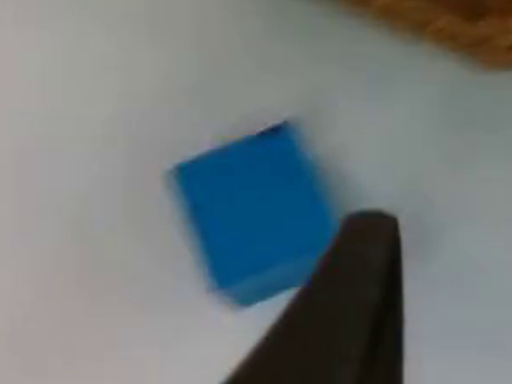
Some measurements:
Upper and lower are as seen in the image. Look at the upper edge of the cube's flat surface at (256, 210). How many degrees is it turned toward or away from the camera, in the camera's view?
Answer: Away by 19 degrees.
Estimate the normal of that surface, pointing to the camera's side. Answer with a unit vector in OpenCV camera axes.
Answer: (-0.13, -0.33, -0.93)
